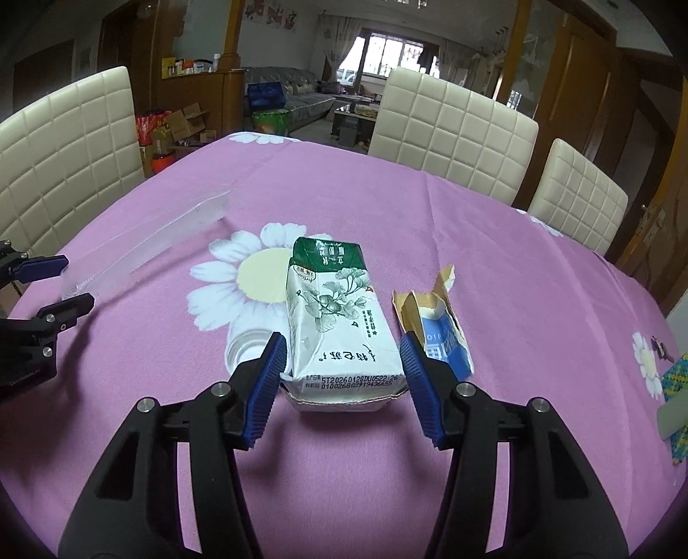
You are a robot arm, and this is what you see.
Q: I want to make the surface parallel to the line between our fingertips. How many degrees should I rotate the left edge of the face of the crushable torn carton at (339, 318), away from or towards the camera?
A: Turn it 13° away from the camera
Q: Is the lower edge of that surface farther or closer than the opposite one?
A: Closer
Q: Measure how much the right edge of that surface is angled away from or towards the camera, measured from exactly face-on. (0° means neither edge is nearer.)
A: 17° away
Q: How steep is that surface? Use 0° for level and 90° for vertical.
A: 5°
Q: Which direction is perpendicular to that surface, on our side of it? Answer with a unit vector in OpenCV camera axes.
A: [0.23, -0.73, -0.64]
